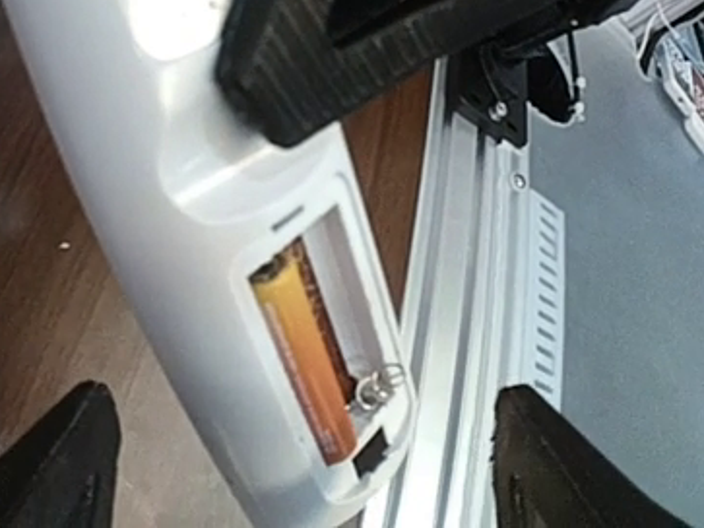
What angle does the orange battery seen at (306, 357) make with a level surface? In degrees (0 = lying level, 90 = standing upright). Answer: 27 degrees
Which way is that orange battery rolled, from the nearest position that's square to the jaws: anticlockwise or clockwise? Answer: Anticlockwise
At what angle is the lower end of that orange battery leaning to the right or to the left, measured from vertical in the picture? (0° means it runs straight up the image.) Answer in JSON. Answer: {"direction": "right", "degrees": 20}
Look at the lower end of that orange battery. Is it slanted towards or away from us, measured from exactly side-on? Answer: Away
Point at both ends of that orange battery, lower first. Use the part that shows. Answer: (345, 459) and (270, 255)
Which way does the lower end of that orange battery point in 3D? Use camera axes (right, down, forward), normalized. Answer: x=0.24, y=0.82, z=0.52
